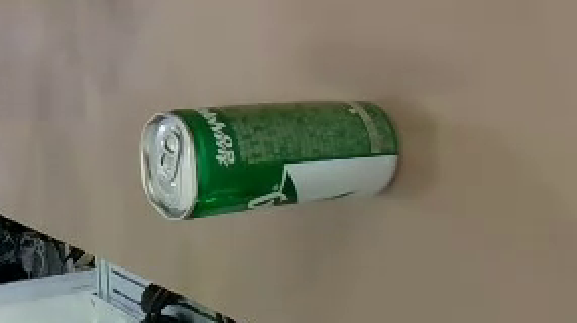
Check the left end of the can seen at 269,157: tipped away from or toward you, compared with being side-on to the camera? toward me
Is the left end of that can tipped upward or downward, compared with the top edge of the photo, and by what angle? downward by 4 degrees
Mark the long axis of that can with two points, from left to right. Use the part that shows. 141,168 and 398,149
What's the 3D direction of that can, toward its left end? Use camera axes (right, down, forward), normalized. [-0.83, 0.07, -0.56]
